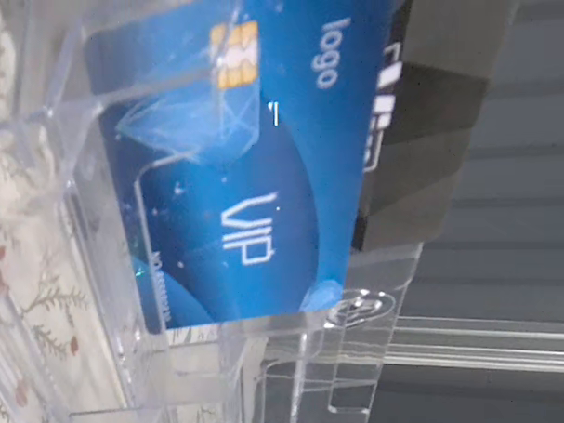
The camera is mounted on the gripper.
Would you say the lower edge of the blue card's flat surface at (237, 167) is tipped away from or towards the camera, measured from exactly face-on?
away
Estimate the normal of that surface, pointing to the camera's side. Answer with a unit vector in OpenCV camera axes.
x=0.10, y=0.72, z=-0.69
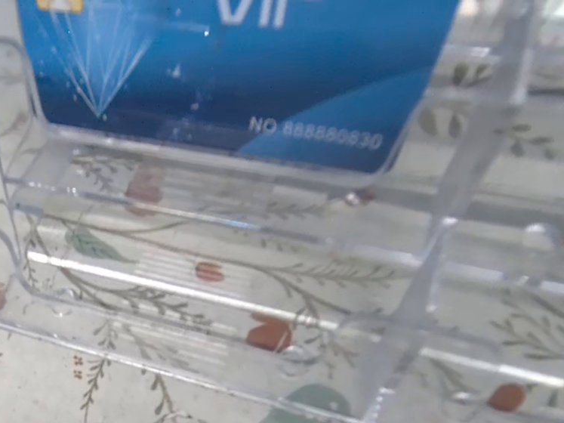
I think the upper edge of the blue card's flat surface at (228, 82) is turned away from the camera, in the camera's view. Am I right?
no
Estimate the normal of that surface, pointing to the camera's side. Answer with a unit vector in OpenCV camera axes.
x=-0.24, y=0.55, z=-0.80
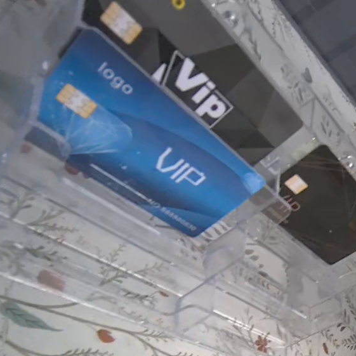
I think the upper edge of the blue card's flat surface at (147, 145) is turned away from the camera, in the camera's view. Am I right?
no
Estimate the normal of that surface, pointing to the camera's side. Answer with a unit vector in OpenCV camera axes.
x=0.00, y=0.70, z=-0.71
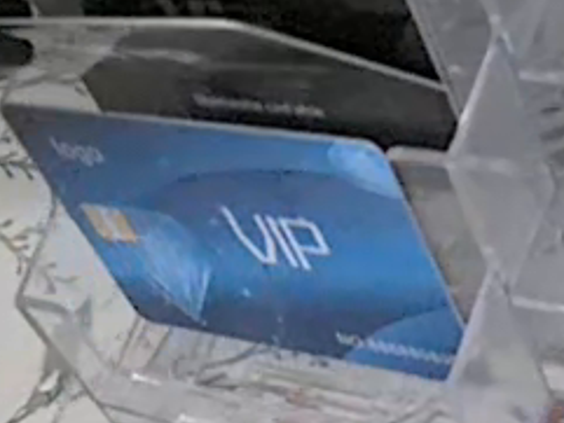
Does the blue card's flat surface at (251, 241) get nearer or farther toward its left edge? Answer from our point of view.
farther
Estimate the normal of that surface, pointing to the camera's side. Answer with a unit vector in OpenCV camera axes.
x=-0.35, y=0.80, z=-0.48
